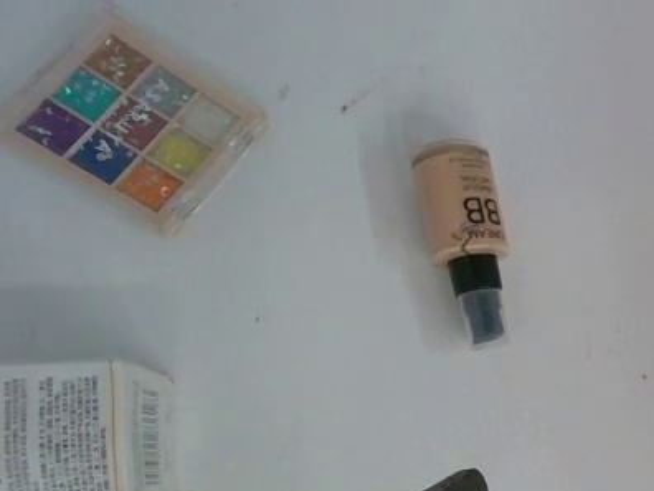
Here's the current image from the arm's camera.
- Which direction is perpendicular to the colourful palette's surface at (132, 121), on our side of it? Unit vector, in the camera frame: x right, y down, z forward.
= [-0.09, -0.32, -0.94]
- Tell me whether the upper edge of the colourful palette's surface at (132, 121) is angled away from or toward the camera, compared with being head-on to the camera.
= Away.
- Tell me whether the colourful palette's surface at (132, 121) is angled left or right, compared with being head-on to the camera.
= Left.
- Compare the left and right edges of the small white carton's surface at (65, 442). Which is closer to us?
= Right.
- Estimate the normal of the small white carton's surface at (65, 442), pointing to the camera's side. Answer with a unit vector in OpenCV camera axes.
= [-0.08, -0.26, -0.96]
